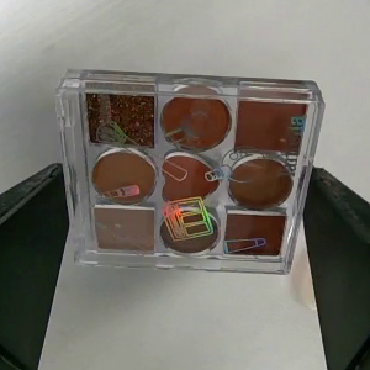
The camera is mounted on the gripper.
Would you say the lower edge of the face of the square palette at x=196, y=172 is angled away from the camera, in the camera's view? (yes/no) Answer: yes
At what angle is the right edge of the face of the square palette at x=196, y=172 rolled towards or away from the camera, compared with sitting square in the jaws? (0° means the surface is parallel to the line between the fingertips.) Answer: 0 deg
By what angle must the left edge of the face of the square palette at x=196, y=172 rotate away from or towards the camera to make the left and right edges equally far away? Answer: turn it 1 deg towards the camera
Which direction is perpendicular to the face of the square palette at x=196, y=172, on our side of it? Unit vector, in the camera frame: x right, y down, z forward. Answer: [-0.03, 0.61, -0.79]
